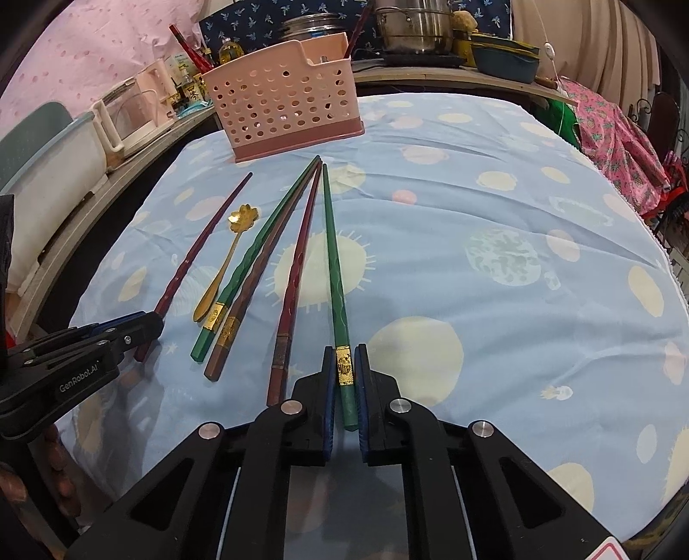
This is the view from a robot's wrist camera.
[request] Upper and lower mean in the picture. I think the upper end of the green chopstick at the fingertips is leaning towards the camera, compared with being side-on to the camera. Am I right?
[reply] no
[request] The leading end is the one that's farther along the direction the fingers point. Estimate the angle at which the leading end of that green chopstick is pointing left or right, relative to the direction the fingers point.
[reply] 7° left
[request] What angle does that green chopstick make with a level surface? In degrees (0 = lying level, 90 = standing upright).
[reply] 1°
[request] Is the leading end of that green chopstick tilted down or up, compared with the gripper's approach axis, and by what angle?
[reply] 36° up
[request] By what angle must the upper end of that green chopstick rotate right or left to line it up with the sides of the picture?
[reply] turn it 6° right
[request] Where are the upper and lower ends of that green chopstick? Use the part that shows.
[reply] (324, 164) and (352, 430)
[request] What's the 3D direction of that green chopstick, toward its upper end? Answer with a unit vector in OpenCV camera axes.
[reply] [-0.10, -0.74, 0.66]
